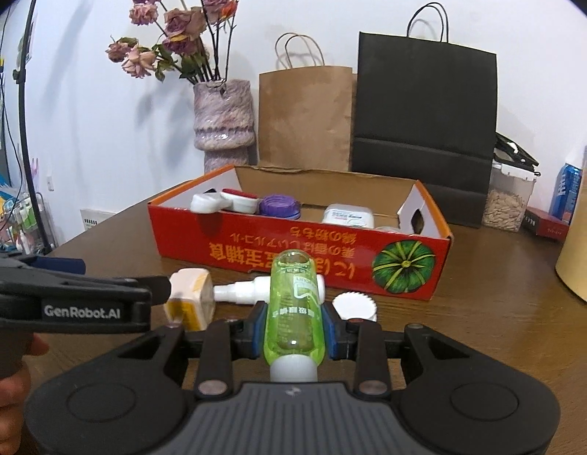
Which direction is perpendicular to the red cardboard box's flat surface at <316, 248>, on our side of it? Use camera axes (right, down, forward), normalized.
[-0.27, 0.44, -0.86]
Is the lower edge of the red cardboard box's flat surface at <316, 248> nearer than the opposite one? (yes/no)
no
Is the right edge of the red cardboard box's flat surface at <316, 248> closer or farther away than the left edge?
closer
